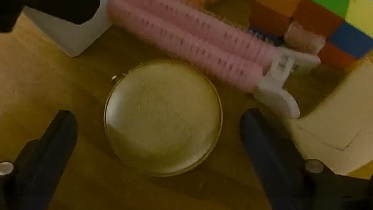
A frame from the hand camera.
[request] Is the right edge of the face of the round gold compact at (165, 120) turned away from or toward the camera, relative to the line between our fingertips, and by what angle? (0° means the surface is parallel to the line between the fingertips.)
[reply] 7° toward the camera
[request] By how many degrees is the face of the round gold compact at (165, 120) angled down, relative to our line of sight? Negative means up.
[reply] -3
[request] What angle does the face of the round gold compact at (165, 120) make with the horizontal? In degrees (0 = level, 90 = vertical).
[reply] 4°
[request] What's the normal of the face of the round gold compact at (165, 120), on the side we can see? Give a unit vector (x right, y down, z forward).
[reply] x=-0.03, y=-0.12, z=-0.99
